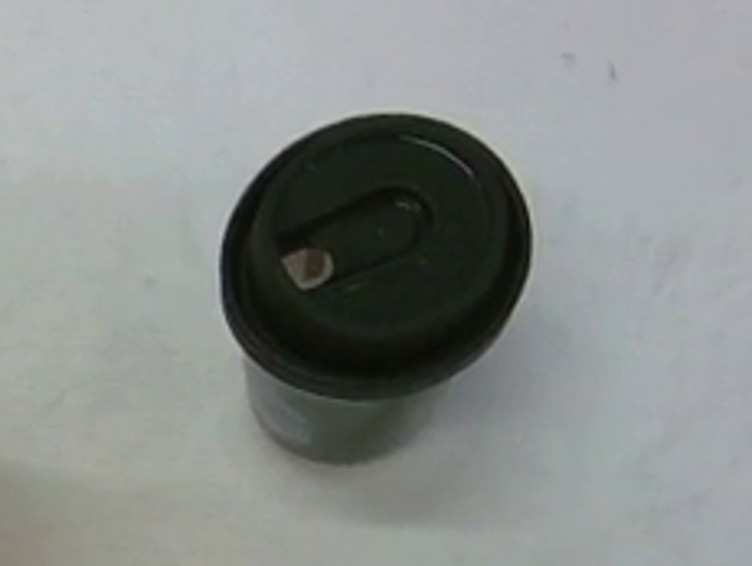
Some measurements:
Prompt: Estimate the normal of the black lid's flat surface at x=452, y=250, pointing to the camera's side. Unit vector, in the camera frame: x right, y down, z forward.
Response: x=0.10, y=-0.49, z=-0.87

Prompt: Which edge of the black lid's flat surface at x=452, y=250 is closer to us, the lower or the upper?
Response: Lower.

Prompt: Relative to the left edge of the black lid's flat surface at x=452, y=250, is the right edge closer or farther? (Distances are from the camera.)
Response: Farther.

